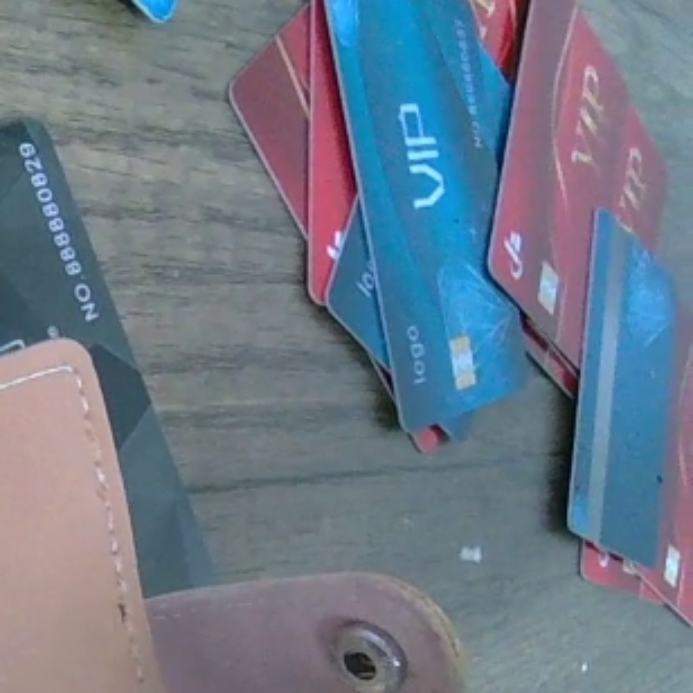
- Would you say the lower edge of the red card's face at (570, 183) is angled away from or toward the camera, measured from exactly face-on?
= Toward.
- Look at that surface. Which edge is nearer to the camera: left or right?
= Left.
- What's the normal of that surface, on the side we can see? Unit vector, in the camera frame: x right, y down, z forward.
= [0.83, -0.17, -0.53]
